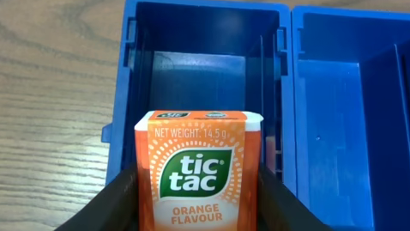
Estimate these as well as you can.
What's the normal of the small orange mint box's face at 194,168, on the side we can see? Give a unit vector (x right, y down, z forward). (0.04, 0.25, -0.97)
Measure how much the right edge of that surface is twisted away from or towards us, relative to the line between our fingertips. 3° away from us
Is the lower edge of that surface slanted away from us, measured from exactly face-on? Yes
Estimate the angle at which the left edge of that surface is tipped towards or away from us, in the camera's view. 0°
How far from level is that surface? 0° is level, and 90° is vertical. 21°
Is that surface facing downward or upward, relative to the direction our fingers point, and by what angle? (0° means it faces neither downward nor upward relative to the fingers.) 20° upward
